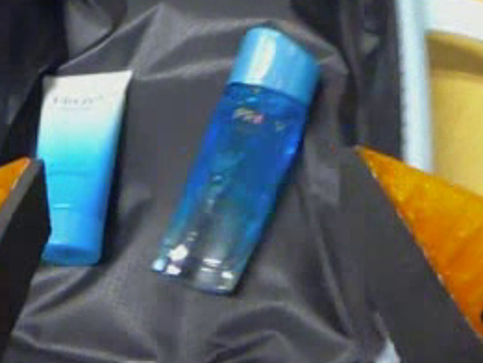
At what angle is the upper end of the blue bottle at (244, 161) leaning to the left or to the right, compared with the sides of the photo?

21° right

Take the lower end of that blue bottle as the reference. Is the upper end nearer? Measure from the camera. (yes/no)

no

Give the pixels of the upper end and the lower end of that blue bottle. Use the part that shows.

(289, 32) and (193, 288)

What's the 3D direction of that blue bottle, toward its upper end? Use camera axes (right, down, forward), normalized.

(0.29, -0.93, 0.21)

